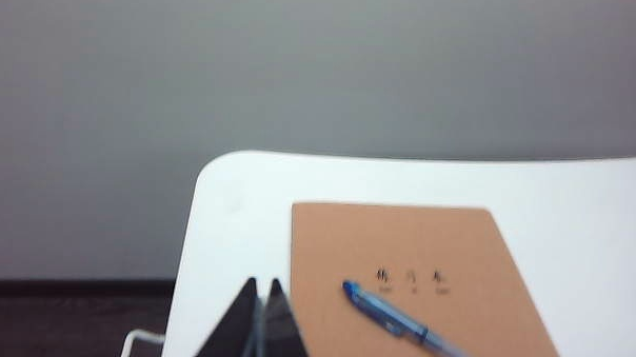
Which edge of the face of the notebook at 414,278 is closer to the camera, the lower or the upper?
Lower.
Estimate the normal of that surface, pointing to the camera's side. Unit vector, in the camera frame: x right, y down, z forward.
(0.05, -0.78, -0.63)
